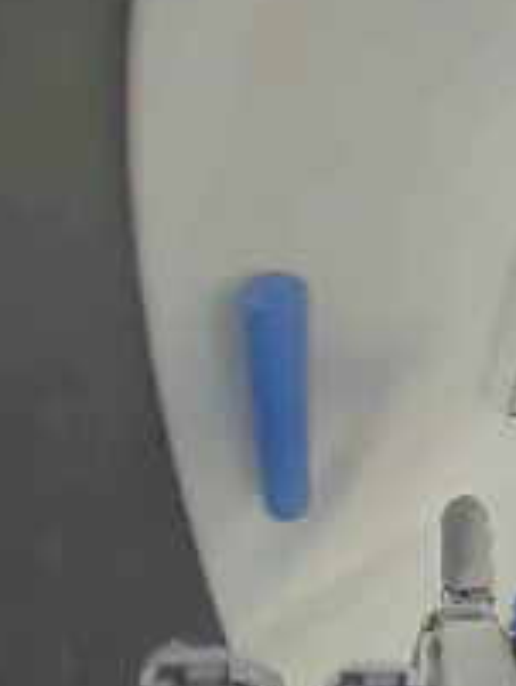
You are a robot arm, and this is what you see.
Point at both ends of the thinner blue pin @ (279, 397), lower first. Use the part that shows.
(289, 518) and (276, 273)
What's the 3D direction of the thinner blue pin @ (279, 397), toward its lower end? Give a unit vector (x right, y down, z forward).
(0.08, 0.87, 0.48)
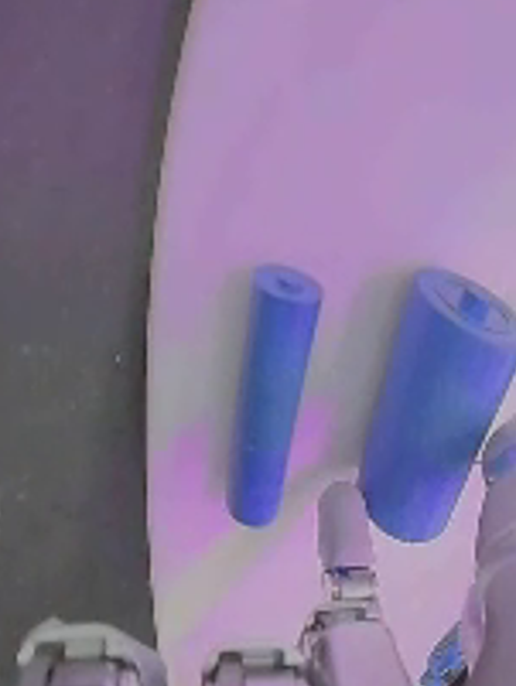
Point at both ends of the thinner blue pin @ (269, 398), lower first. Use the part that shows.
(253, 527) and (290, 269)
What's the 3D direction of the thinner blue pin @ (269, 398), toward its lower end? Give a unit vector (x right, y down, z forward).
(-0.14, 0.89, 0.44)
